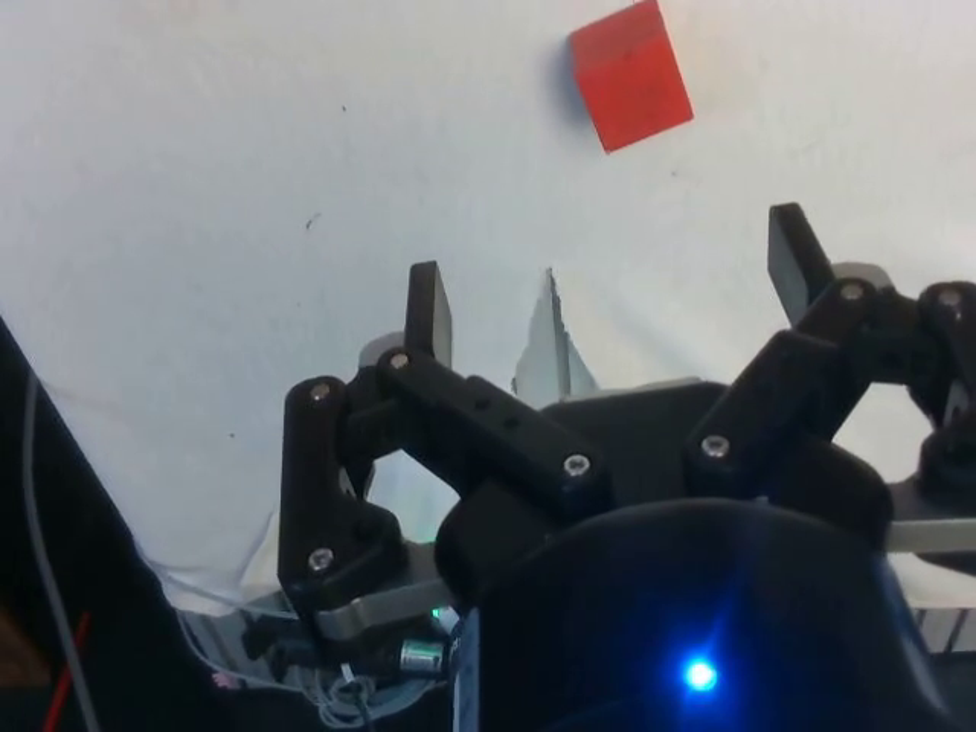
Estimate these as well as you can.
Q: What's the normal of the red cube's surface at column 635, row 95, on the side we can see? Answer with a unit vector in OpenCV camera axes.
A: [-0.05, 0.69, -0.72]
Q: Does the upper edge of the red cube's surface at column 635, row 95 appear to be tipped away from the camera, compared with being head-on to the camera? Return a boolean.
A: false
